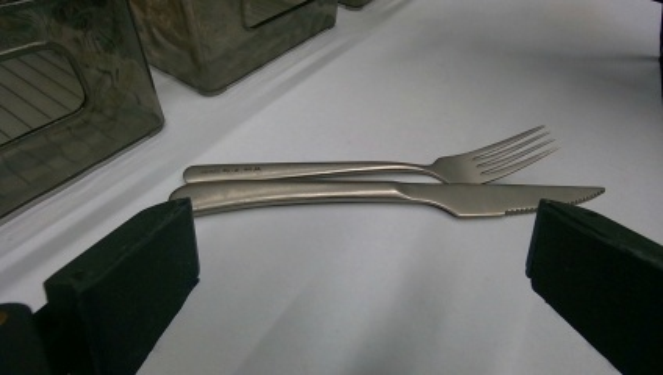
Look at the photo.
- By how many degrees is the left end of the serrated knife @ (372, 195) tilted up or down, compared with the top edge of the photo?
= Up by 1 degree.
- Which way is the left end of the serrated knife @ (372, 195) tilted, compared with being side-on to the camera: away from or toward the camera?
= Toward.
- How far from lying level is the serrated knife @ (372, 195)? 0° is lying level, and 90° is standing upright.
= 0 degrees.
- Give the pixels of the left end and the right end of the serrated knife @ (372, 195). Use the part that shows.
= (171, 192) and (604, 199)
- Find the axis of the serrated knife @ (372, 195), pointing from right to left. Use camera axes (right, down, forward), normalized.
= x=-0.99, y=-0.02, z=-0.10
